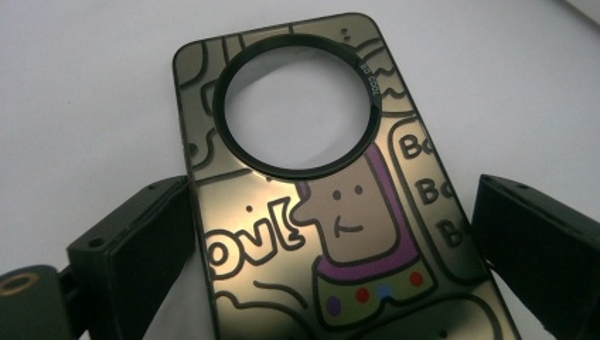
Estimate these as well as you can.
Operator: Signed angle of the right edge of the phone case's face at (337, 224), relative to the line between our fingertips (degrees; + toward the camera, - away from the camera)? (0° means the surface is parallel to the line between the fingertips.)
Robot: -1
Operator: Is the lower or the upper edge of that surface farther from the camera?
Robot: the upper edge
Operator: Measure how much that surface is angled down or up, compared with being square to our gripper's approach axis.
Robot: up by 38 degrees
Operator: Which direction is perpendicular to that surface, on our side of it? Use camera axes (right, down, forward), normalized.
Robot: (0.01, -0.35, -0.94)
